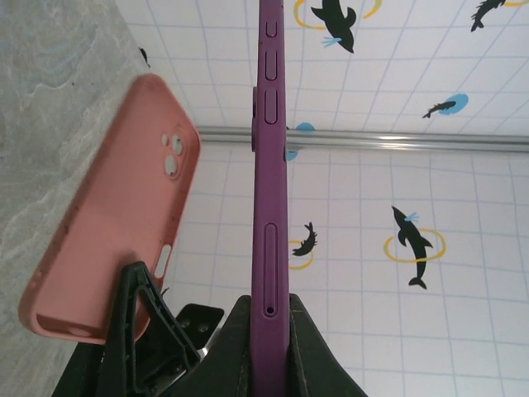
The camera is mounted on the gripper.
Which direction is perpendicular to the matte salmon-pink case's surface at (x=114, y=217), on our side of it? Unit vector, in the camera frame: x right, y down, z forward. x=0.95, y=0.11, z=-0.29
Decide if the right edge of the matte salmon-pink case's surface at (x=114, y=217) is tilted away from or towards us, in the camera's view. away from us
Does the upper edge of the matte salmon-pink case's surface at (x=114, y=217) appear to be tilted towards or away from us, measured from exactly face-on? towards us
